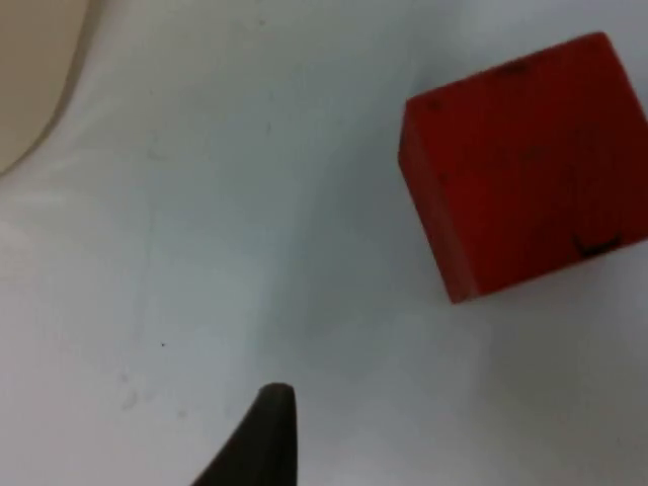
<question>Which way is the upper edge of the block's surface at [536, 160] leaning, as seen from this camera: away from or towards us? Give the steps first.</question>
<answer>Normal (right, down, forward): x=-0.13, y=-0.14, z=-0.98
Result: Away from us</answer>
